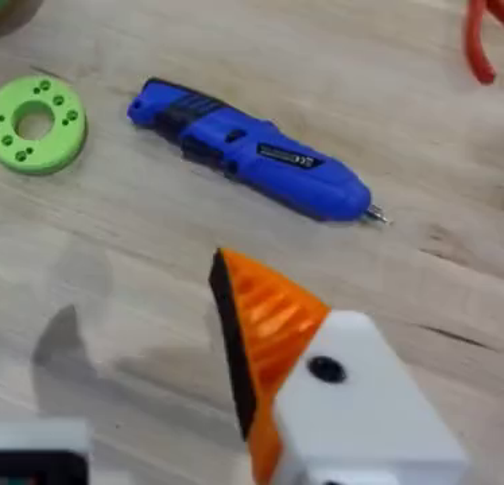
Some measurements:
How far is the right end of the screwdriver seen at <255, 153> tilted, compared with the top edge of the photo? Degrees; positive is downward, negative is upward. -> 28
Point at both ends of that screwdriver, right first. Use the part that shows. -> <388, 223> and <137, 90>
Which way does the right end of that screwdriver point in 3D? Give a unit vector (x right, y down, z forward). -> [0.85, 0.52, 0.06]
